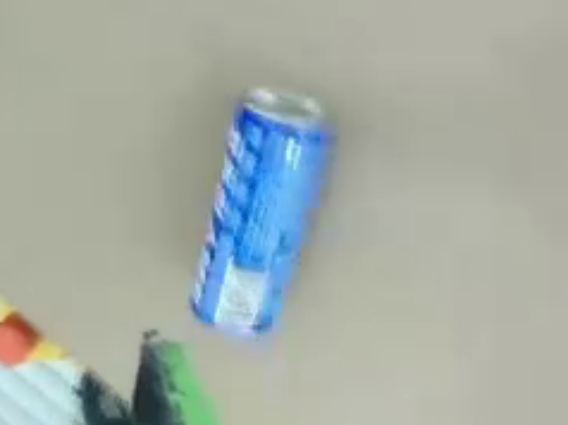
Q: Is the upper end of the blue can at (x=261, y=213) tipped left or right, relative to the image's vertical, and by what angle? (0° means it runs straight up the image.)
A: 17° right
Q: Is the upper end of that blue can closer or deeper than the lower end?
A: closer
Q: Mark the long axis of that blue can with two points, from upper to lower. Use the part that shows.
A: (x=296, y=94) and (x=222, y=330)
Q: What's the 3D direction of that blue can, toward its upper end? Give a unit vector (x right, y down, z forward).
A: (0.29, -0.89, -0.35)
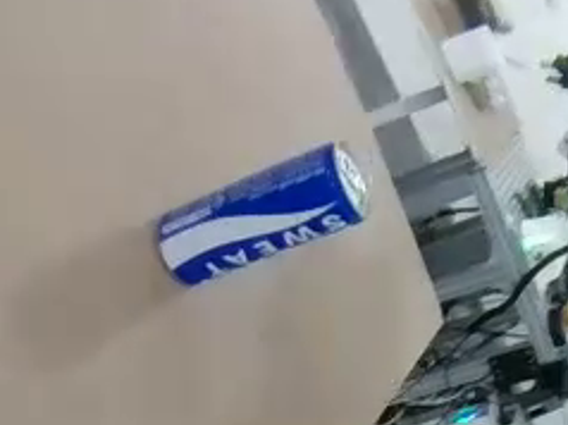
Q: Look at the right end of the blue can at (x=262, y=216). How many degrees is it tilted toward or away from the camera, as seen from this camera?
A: 21° toward
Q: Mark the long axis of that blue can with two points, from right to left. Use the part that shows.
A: (x=363, y=177) and (x=163, y=258)
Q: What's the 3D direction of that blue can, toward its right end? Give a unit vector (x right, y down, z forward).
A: (0.87, -0.35, -0.34)
